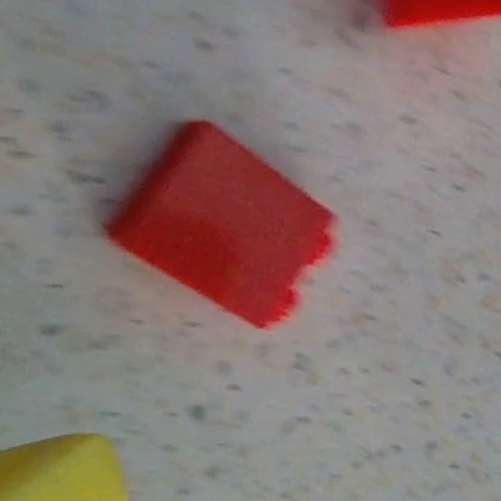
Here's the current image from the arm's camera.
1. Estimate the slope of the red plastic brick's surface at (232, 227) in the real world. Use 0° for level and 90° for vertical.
1 degree
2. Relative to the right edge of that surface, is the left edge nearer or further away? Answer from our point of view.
Nearer
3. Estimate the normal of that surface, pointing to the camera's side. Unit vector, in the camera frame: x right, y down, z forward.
x=0.35, y=0.14, z=-0.92
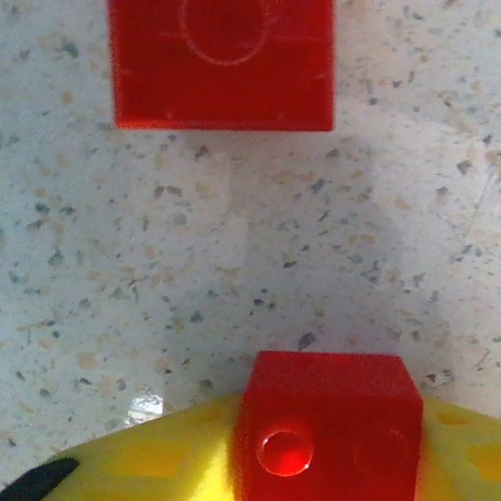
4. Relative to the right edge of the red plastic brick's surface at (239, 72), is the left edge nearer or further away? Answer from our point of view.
Further away
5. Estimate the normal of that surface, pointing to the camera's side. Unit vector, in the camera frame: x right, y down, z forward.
x=-0.13, y=0.10, z=-0.99
